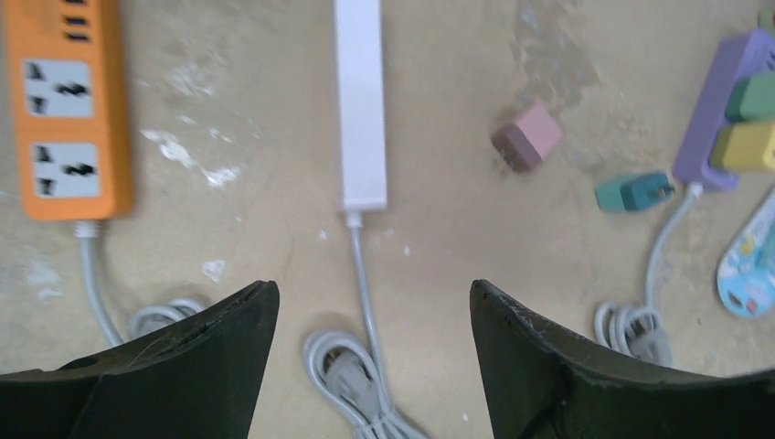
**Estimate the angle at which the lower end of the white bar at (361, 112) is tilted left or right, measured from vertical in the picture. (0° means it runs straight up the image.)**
Right by 4 degrees

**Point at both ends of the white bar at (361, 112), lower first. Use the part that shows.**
(368, 211) and (354, 0)

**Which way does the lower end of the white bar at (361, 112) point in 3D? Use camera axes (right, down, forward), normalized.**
(0.06, 1.00, 0.06)

